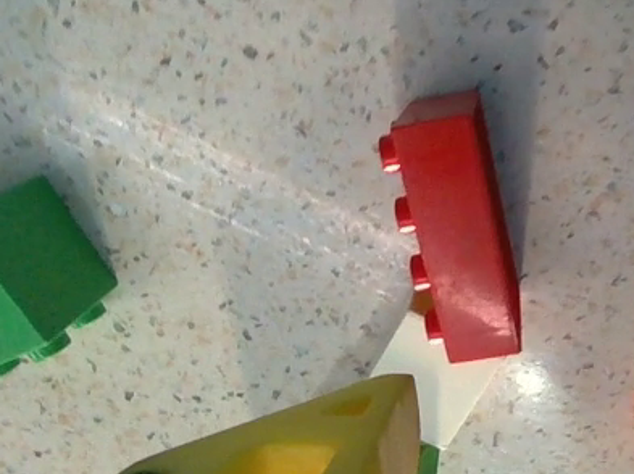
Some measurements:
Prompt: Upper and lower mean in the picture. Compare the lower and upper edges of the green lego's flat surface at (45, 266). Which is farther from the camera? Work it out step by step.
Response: Normal (right, down, forward): [0.81, -0.36, -0.47]
Result: Upper

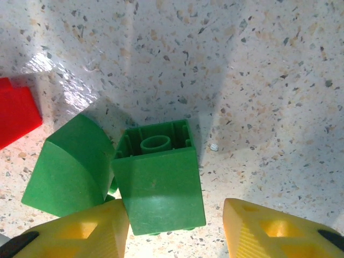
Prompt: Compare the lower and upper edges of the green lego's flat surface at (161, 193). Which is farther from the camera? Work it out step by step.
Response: Normal (right, down, forward): [0.03, 0.37, -0.93]
Result: Lower

